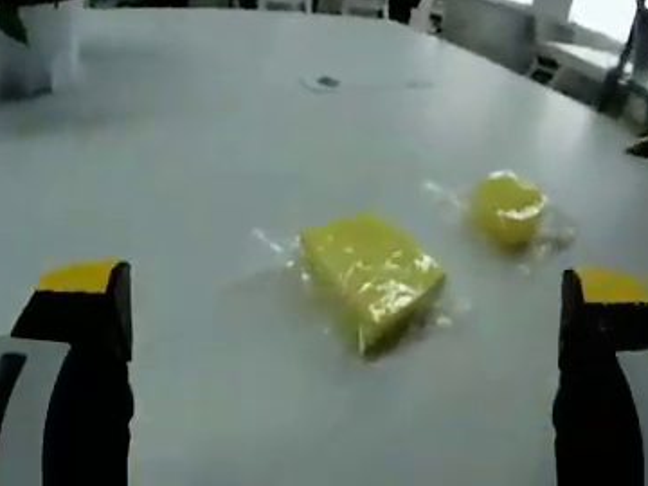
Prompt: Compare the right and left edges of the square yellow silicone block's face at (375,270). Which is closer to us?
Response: The left edge.

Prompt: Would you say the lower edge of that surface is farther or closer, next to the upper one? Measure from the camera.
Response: Closer.

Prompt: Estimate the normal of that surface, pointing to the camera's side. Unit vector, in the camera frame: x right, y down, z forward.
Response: [0.16, -0.69, -0.70]

